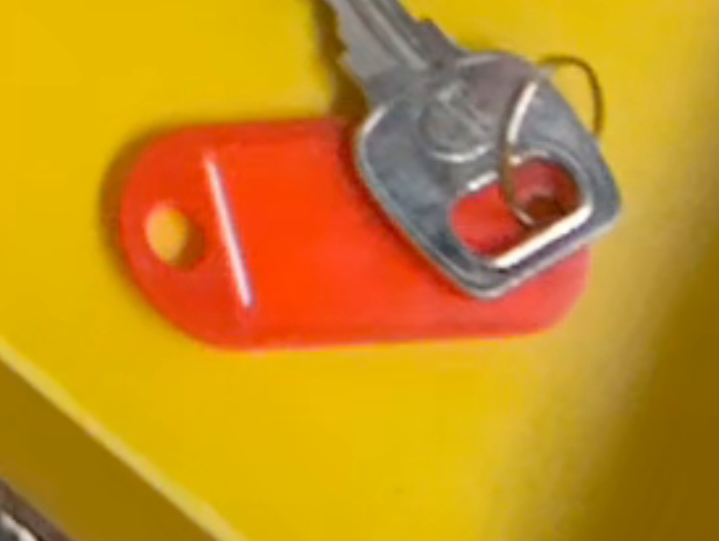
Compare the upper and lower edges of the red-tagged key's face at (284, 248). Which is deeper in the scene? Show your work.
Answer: Normal (right, down, forward): [0.25, -0.18, -0.95]
Result: The upper edge.
